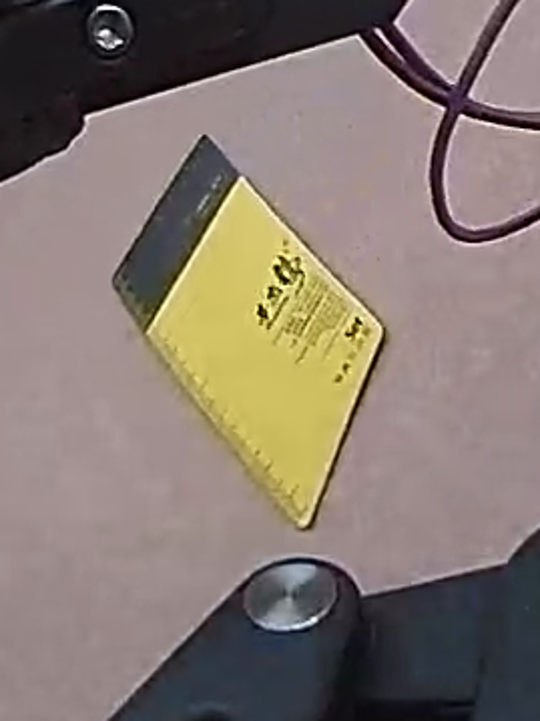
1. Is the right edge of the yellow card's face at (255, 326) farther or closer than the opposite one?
closer
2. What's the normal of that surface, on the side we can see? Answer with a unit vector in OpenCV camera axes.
x=-0.72, y=-0.19, z=-0.67
